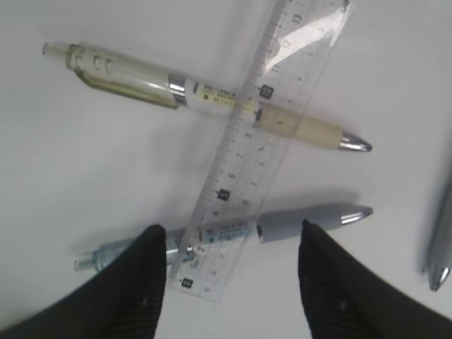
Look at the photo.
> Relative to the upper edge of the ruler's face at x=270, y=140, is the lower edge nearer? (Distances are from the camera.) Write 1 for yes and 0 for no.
0
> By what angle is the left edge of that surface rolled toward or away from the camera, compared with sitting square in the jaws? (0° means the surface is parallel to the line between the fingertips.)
0 degrees
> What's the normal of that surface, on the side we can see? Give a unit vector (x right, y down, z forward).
(-0.01, 0.32, -0.95)
